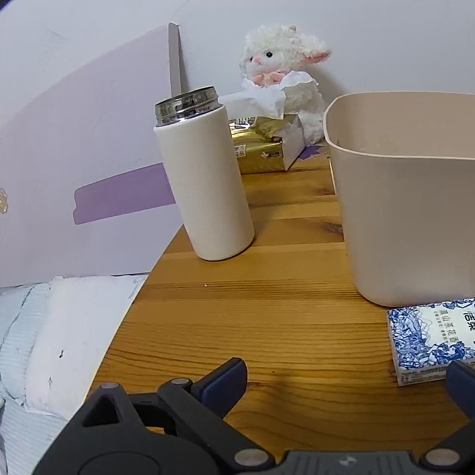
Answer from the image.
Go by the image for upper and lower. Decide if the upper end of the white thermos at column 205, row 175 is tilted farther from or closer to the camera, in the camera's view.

closer to the camera

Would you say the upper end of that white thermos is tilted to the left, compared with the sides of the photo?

yes

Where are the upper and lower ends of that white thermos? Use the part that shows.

column 186, row 92 and column 229, row 258

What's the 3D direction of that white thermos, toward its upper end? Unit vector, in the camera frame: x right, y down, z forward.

(-0.24, -0.82, -0.52)

